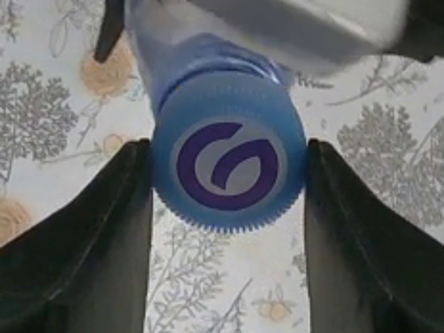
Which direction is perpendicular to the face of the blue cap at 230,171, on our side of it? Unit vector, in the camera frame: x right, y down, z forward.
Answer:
x=0.06, y=0.50, z=-0.86
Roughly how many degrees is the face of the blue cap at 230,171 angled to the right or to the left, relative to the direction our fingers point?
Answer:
5° right
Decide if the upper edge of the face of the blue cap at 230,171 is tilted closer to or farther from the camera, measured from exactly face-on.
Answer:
Closer
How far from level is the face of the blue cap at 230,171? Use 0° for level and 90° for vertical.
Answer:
23°
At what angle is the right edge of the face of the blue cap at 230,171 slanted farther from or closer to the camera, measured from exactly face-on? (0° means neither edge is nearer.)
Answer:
5° farther
